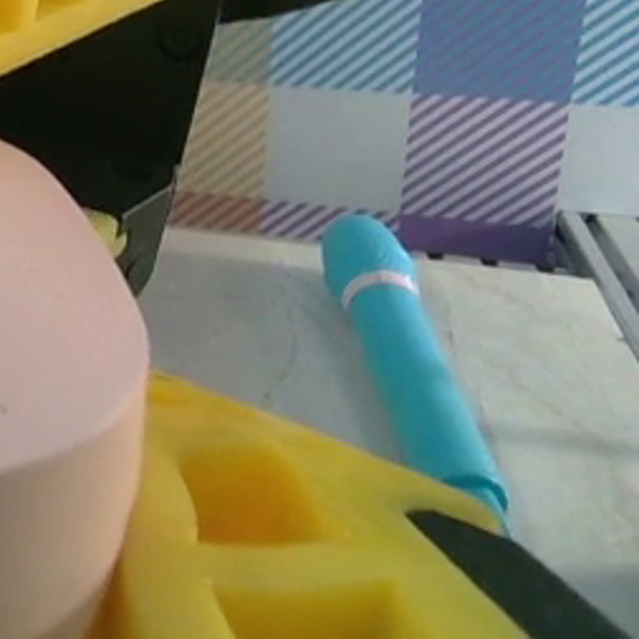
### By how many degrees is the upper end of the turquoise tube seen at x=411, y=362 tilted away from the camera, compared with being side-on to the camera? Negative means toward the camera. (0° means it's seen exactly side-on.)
50

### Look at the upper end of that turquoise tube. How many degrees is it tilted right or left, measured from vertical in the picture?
25 deg left

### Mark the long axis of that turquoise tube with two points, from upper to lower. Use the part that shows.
x=344, y=215 and x=488, y=530

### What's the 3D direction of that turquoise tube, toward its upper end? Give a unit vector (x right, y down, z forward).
(-0.16, -0.60, 0.79)

